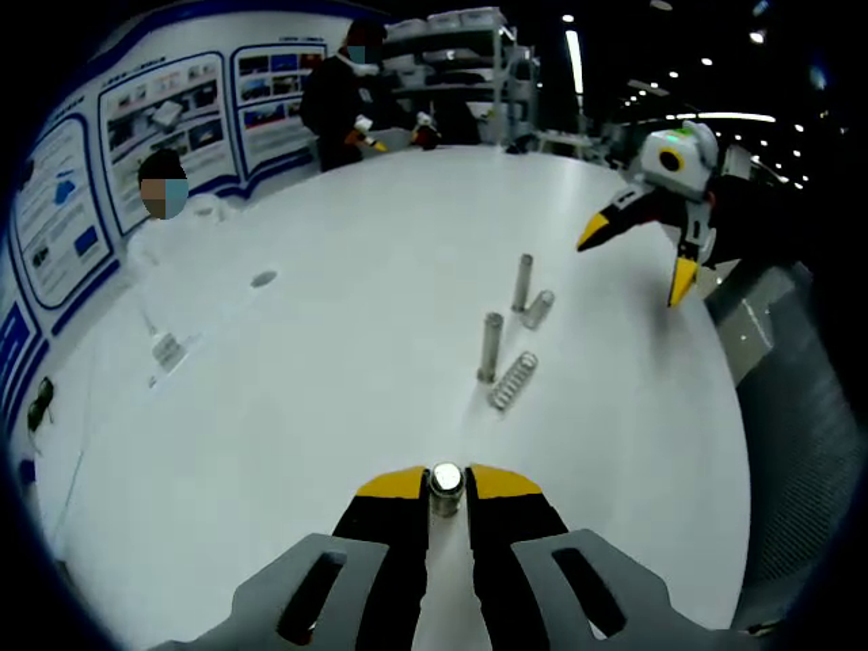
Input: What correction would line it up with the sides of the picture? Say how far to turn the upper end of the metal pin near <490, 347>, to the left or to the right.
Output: turn it 7 degrees left
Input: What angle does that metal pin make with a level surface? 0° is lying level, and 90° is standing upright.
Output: 89 degrees
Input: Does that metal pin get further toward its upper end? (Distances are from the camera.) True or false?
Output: false
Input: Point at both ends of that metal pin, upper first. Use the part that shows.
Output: <494, 312> and <486, 382>
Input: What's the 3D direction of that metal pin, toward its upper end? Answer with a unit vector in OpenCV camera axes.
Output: x=-0.05, y=-0.75, z=-0.66
